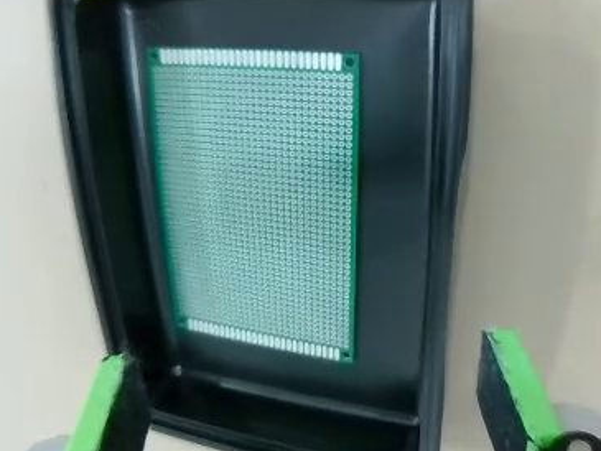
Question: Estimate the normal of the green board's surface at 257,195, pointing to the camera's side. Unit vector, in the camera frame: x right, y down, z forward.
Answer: x=-0.34, y=0.39, z=-0.86

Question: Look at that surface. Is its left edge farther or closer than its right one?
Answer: Farther

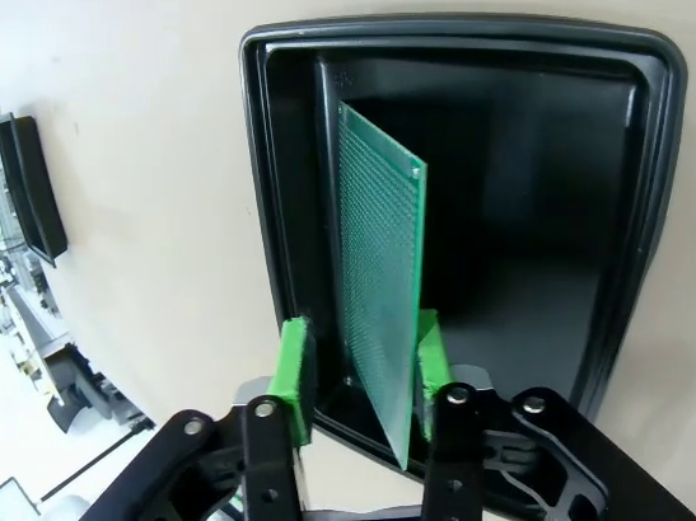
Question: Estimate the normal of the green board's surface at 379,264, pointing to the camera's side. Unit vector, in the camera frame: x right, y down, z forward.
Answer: x=-0.95, y=0.17, z=-0.25

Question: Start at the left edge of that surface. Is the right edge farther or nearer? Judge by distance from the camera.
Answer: Nearer

